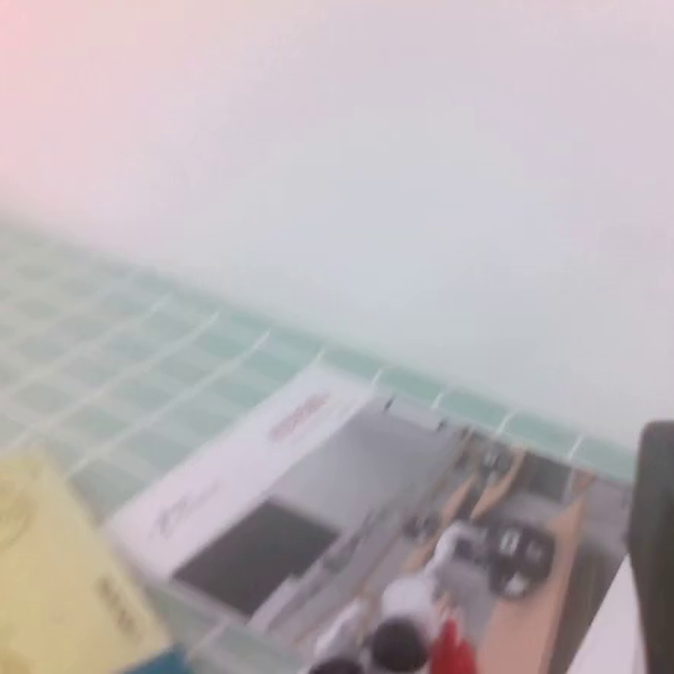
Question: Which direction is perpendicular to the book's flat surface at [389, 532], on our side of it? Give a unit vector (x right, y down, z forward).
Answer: x=0.08, y=-0.87, z=-0.49

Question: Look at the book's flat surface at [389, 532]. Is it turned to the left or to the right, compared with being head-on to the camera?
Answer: Right.

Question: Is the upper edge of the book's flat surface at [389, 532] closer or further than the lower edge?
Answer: Further.

